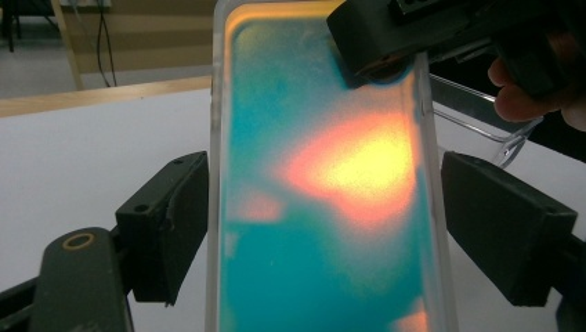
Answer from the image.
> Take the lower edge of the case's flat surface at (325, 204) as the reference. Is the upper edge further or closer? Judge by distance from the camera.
further
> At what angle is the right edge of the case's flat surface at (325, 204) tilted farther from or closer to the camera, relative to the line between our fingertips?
0°
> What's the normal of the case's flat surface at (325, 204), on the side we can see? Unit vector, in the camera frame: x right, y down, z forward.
[-0.01, -0.31, -0.95]
